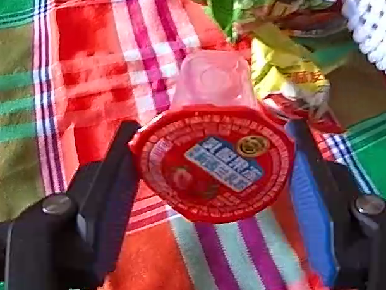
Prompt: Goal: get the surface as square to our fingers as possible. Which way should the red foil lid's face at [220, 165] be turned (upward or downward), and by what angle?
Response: Turn it upward by 5°

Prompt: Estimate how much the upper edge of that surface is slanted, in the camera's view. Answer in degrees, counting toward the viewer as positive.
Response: 40

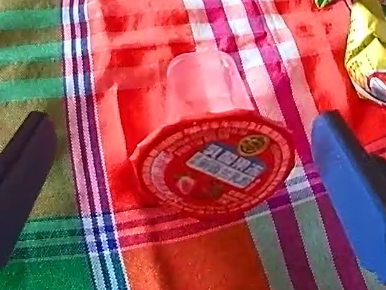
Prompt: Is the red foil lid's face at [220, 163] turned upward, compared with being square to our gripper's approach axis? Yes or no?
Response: No

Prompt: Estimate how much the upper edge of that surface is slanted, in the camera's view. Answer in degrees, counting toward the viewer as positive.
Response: 50

